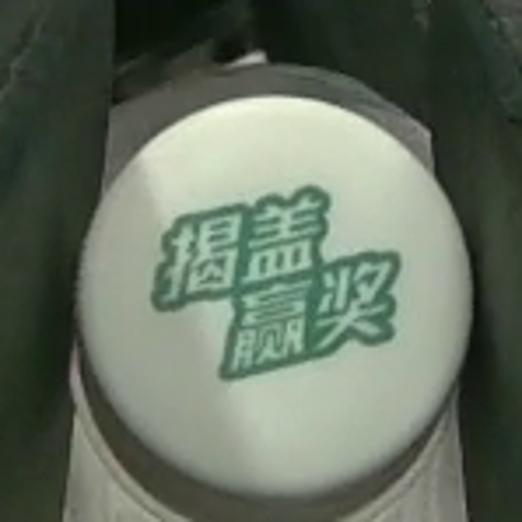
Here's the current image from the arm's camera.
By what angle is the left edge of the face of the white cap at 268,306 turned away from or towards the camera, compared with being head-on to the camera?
1 deg towards.
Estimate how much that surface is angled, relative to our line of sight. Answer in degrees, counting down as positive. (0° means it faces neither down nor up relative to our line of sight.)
-5
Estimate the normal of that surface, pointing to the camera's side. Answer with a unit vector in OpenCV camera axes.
[0.01, -0.11, -0.99]
